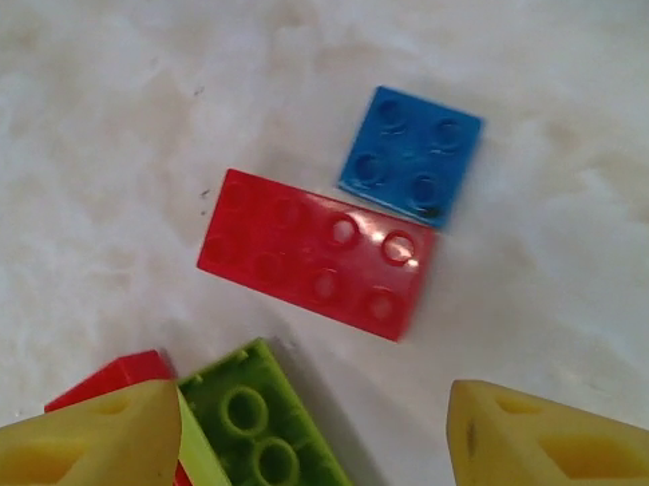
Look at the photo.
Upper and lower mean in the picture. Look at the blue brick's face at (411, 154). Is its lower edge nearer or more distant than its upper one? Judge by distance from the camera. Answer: Nearer
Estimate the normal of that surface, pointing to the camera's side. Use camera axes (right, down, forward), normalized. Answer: x=-0.25, y=-0.09, z=-0.96
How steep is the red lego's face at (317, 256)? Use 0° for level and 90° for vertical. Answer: 2°
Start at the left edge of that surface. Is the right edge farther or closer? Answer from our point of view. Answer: Closer
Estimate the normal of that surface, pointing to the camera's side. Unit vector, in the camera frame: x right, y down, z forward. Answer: x=-0.24, y=-0.10, z=-0.97
